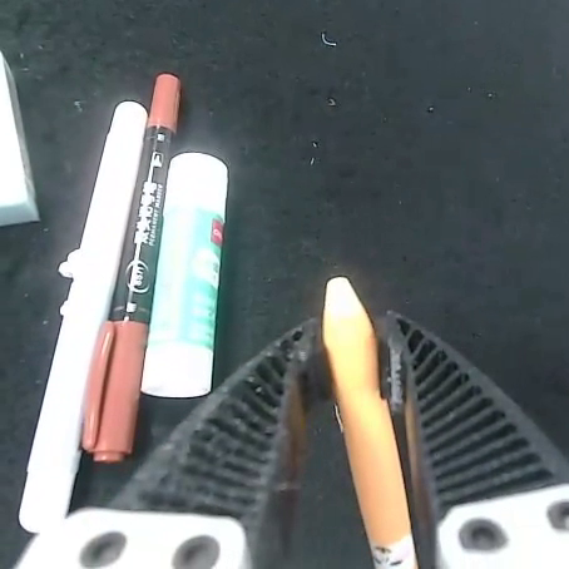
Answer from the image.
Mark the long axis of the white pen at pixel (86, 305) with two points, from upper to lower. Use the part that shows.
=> (132, 101) and (37, 532)
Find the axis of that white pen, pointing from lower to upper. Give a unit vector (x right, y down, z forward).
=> [0.06, -0.92, 0.38]
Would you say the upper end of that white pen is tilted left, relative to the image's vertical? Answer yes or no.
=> No
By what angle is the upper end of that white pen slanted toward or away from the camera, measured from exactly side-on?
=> Away by 21 degrees
